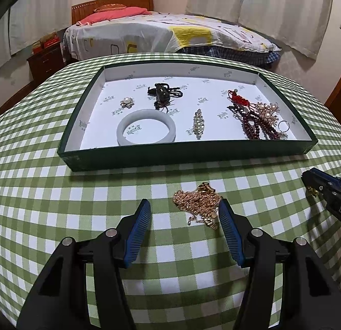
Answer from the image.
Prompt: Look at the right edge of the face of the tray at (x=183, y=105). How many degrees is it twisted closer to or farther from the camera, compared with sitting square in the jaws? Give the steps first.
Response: Normal (right, down, forward): x=0.04, y=-0.54, z=-0.84
Line between the fingertips: x=1.00, y=0.01, z=-0.08
Result: Farther from the camera by 6 deg

